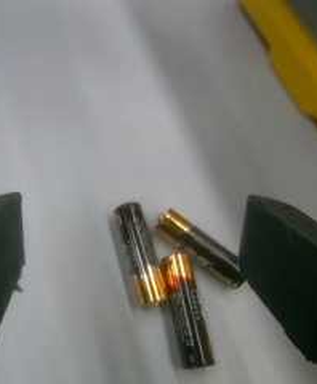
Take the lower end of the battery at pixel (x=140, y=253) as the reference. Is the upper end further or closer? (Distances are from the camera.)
further
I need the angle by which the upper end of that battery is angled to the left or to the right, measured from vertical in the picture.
to the left by 16°
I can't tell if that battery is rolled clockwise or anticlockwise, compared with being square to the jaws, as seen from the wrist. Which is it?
anticlockwise
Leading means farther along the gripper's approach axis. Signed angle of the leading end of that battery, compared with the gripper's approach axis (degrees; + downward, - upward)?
-49
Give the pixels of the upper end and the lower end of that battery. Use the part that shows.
(x=125, y=204) and (x=155, y=305)
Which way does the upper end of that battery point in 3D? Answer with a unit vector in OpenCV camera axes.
(-0.30, -0.90, 0.33)
